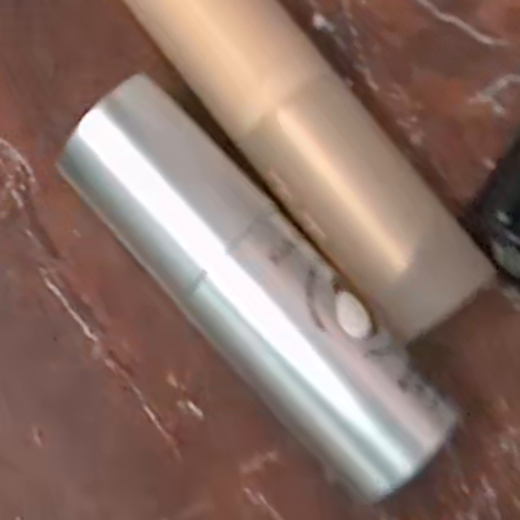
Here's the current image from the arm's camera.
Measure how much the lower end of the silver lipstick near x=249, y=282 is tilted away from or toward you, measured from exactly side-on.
Toward by 5 degrees
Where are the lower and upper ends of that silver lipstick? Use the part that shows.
x=420, y=469 and x=91, y=110
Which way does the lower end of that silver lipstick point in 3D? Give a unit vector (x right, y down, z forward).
x=0.69, y=0.72, z=-0.10
